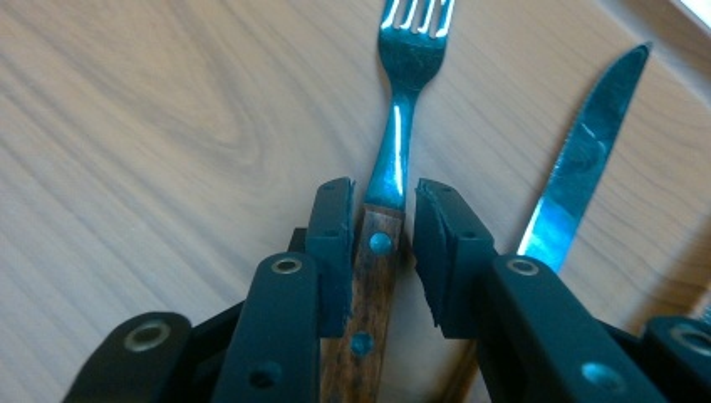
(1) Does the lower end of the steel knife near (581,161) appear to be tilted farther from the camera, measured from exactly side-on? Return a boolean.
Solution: False
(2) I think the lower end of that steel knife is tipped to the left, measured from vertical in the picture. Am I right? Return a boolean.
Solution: True
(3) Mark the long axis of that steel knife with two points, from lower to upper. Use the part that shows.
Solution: (536,262) and (634,43)
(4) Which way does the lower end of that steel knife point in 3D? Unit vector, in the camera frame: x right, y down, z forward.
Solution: [-0.51, 0.83, -0.24]
